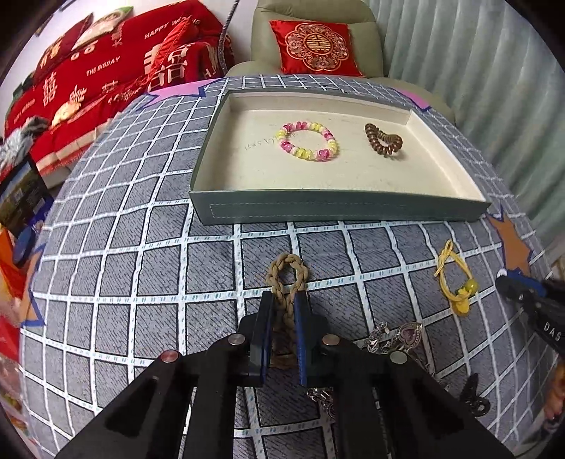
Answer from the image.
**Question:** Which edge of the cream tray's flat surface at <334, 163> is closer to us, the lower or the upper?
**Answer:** lower

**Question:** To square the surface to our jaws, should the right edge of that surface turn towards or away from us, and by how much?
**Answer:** turn it 2° towards us

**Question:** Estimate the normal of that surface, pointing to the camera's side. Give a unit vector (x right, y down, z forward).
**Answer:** [0.05, -0.58, -0.81]

